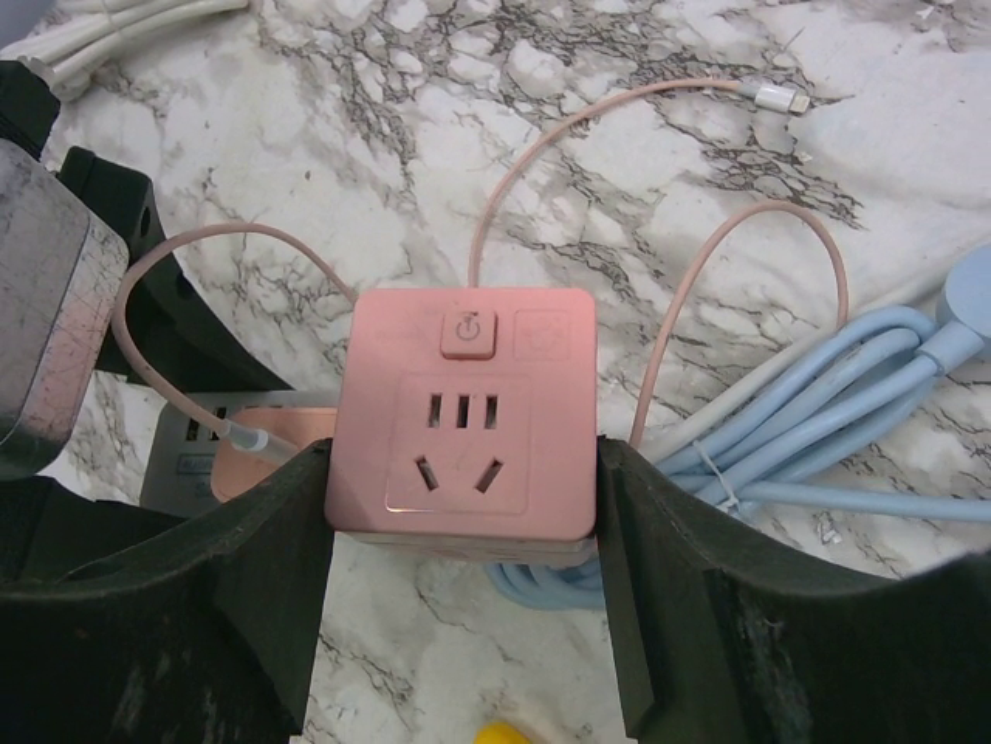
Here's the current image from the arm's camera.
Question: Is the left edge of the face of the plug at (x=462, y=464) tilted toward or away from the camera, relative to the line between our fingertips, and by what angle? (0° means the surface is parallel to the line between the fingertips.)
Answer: 3° away from the camera

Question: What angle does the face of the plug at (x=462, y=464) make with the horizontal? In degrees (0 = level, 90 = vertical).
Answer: 15°

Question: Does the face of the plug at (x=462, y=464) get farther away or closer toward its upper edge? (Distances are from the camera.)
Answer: farther away

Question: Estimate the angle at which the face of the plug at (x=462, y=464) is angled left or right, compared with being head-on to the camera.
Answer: 8° left

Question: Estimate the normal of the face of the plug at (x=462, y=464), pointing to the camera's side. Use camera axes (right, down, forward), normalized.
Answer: [-0.08, -0.30, -0.95]

